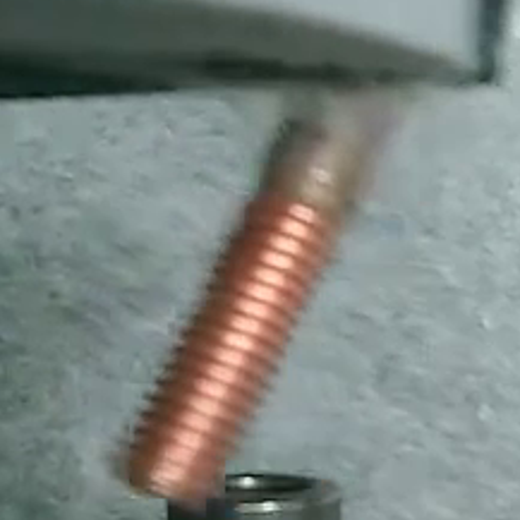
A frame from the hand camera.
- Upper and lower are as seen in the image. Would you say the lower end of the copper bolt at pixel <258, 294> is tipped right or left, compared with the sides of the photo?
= left
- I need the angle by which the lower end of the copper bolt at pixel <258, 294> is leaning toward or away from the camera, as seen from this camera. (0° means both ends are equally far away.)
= toward the camera by 12 deg
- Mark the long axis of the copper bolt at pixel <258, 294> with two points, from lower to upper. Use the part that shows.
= <160, 499> and <360, 81>
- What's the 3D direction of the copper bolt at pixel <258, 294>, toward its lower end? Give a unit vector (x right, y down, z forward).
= (-0.43, 0.88, -0.22)
